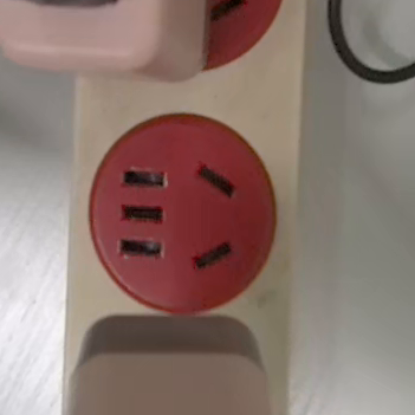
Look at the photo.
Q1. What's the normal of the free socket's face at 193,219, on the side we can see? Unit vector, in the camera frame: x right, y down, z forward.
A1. (-0.06, 0.13, -0.99)

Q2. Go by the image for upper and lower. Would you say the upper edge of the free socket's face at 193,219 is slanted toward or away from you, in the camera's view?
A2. Toward me

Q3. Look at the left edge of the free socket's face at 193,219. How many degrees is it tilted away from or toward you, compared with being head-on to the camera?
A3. Away from me by 5 deg

